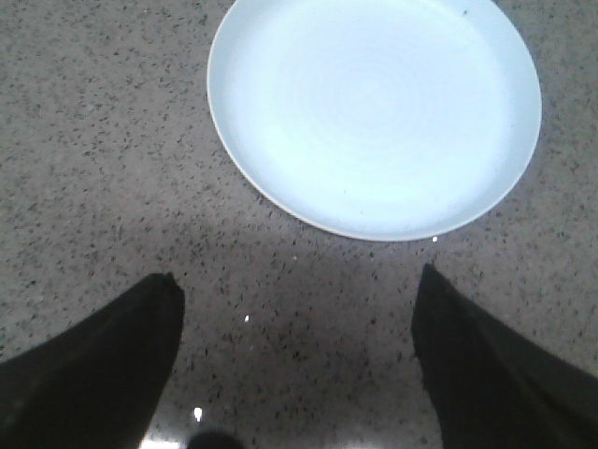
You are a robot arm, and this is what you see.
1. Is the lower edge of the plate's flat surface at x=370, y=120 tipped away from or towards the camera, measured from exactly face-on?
towards
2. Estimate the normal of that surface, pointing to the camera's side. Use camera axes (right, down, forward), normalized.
(0.04, -0.32, -0.95)
